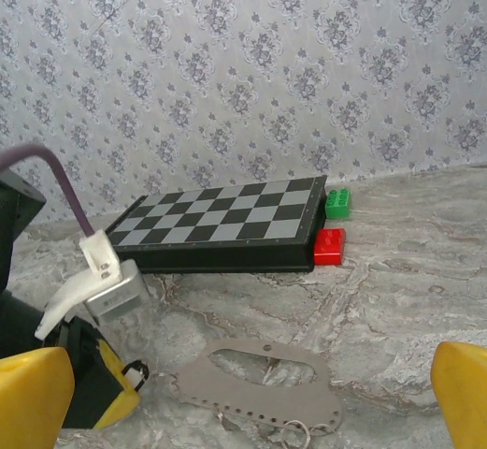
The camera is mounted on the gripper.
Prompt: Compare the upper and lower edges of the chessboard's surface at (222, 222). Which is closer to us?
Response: Lower

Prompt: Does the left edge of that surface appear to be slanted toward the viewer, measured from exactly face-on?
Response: No

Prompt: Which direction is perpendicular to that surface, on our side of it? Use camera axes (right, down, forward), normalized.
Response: [-0.27, -0.83, -0.49]

